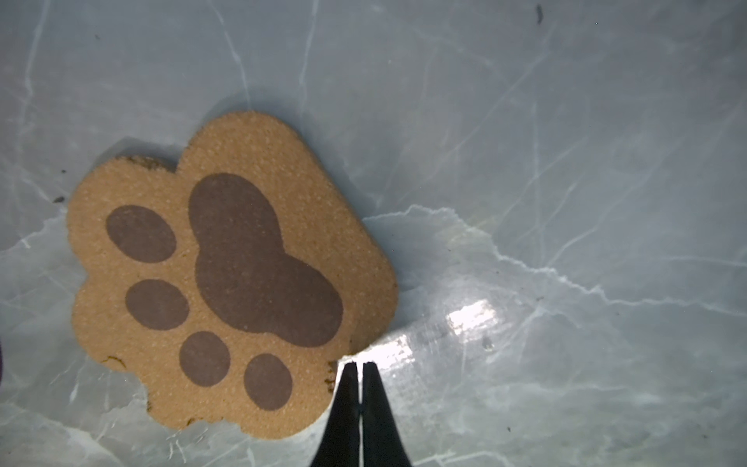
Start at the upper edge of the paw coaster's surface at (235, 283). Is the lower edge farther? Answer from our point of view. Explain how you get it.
Normal (right, down, forward): [-0.02, 0.28, -0.96]
Result: Yes.
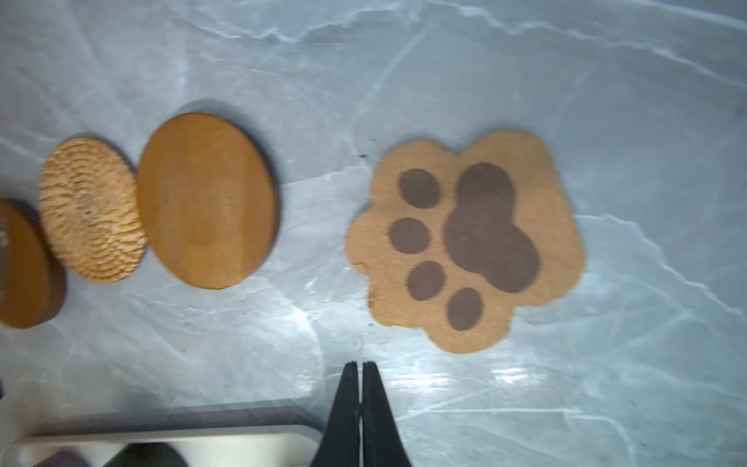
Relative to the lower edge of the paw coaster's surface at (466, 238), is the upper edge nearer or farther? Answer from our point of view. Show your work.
Normal (right, down, forward): [-0.16, 0.18, -0.97]
Result: Nearer.
